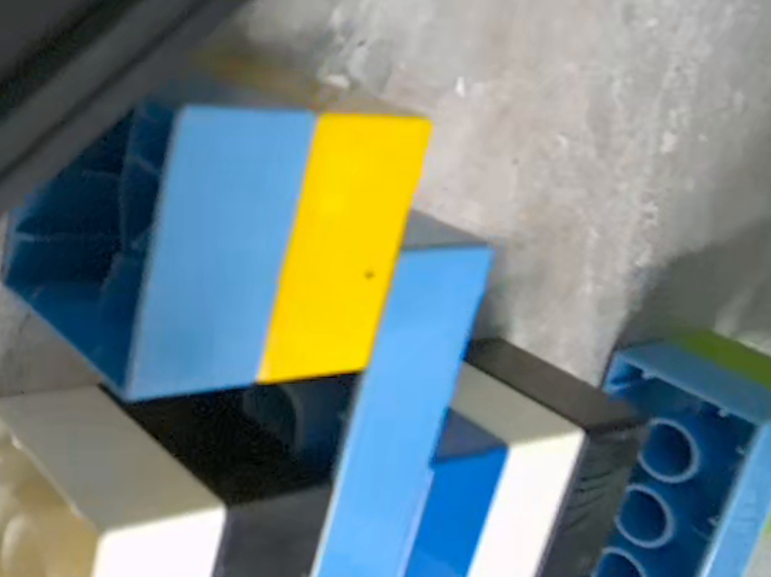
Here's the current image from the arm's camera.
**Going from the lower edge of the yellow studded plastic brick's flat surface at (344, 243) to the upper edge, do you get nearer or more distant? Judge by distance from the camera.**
Nearer

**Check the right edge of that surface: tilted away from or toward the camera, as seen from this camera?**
Away

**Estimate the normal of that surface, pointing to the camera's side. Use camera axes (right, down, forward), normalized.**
(0.69, 0.38, -0.62)

